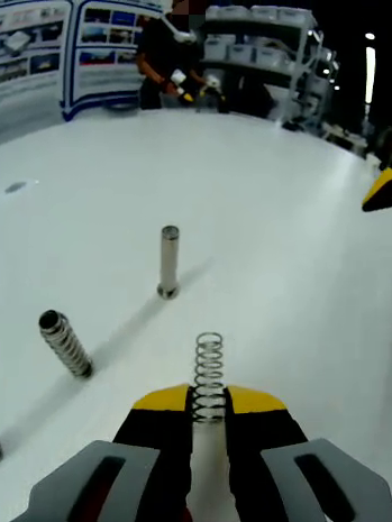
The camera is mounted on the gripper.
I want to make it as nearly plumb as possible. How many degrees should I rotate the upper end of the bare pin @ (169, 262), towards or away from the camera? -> Turn it away from the camera by 1°.
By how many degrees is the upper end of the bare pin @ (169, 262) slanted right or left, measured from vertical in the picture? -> Right by 2°.
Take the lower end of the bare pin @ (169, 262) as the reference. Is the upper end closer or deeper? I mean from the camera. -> Closer.
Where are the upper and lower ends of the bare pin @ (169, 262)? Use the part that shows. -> (170, 225) and (167, 298)
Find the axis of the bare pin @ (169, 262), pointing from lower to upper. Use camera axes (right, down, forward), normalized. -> [0.11, -0.72, -0.68]
